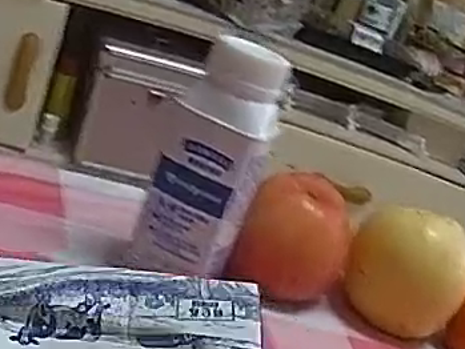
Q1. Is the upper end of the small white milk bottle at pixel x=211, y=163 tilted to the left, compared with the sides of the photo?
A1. No

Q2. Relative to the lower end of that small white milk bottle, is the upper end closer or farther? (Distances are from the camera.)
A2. Closer

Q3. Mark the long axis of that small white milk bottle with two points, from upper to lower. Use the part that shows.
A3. x=257, y=44 and x=163, y=282

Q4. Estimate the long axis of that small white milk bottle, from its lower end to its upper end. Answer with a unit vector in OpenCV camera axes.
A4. [0.38, -0.90, -0.22]

